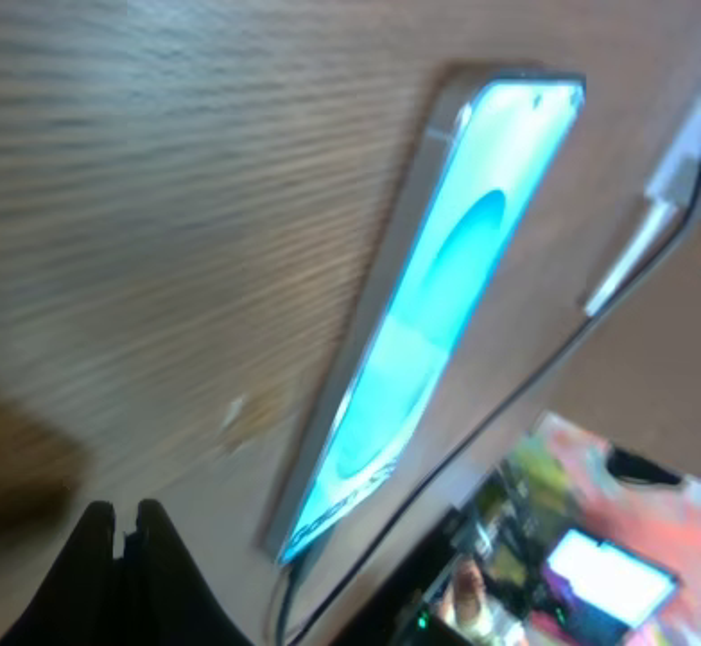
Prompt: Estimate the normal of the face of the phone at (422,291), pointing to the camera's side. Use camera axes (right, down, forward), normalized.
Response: x=0.82, y=0.46, z=-0.35

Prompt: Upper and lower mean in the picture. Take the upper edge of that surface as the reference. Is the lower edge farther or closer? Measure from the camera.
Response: Farther

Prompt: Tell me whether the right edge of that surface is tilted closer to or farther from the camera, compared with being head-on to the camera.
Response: Farther from the camera

